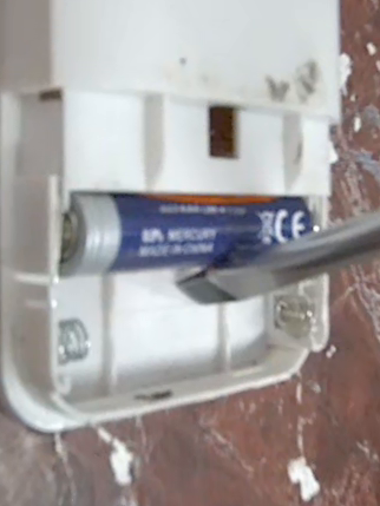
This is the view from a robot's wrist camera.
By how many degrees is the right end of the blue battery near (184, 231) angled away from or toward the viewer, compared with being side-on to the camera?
44° away.
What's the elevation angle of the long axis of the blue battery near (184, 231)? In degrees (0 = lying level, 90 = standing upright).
3°.
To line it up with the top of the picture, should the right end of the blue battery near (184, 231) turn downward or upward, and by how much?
Turn it 5° down.
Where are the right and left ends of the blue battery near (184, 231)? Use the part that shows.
(316, 220) and (55, 242)
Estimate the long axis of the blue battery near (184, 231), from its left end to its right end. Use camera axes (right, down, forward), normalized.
x=0.73, y=-0.08, z=0.68
